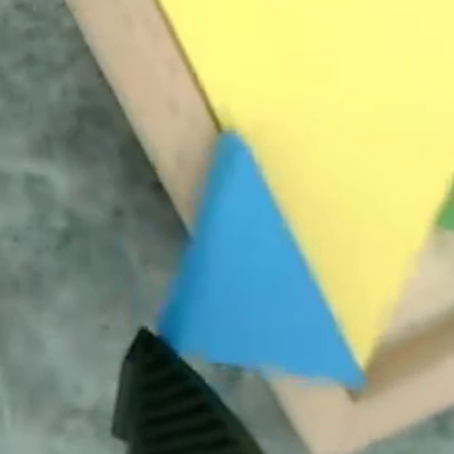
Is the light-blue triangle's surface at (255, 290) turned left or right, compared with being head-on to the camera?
Right.

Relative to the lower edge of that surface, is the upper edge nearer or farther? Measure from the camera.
Nearer.

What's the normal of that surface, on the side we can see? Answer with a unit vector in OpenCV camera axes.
(0.37, 0.36, -0.86)

